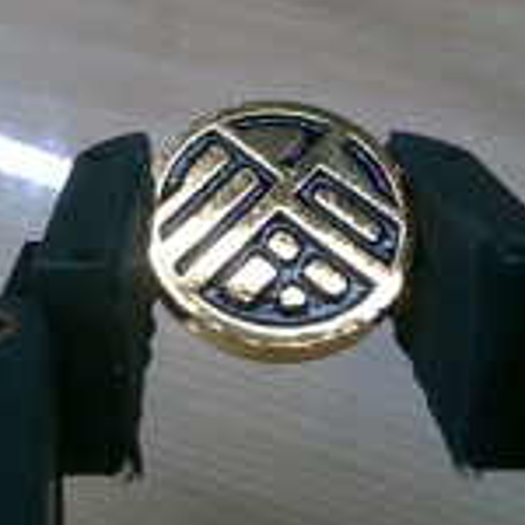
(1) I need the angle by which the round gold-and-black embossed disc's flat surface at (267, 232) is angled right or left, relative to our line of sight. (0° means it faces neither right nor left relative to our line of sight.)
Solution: 0°.
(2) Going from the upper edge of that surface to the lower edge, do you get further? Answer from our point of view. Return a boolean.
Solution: False
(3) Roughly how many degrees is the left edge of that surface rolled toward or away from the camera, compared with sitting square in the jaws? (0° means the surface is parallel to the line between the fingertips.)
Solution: 4° away from the camera.
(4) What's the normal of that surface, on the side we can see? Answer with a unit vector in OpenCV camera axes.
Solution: (0.00, -0.45, -0.89)
